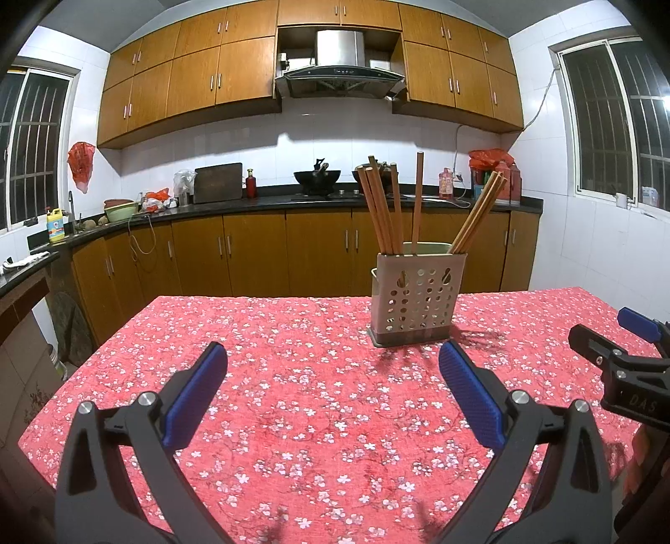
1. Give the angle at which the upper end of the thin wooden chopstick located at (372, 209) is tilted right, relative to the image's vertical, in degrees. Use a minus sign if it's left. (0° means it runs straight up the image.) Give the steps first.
Ends: upper (360, 165); lower (383, 254)
Result: -15
